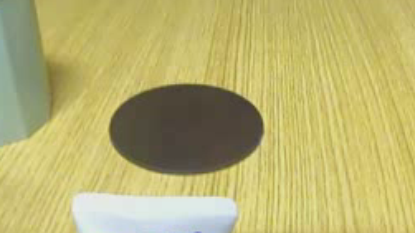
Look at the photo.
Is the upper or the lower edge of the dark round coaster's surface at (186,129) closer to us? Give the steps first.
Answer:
Normal (right, down, forward): x=-0.01, y=-0.78, z=-0.63
Result: The lower edge.
